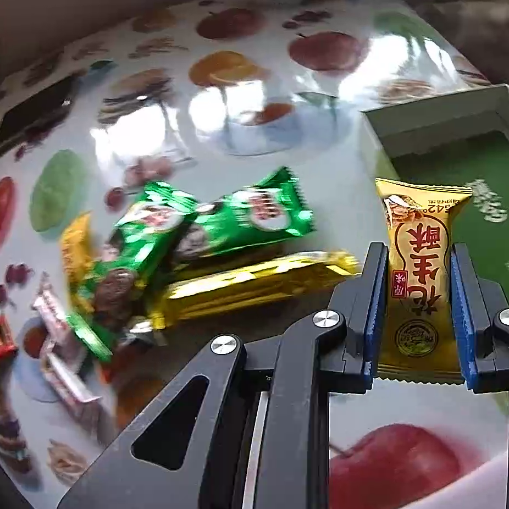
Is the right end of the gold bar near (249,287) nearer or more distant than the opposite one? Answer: Nearer.
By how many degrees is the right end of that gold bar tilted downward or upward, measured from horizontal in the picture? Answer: Up by 14°.
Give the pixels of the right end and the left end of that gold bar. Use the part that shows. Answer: (356,258) and (144,309)
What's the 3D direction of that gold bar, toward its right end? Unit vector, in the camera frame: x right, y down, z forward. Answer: [0.96, -0.25, -0.13]
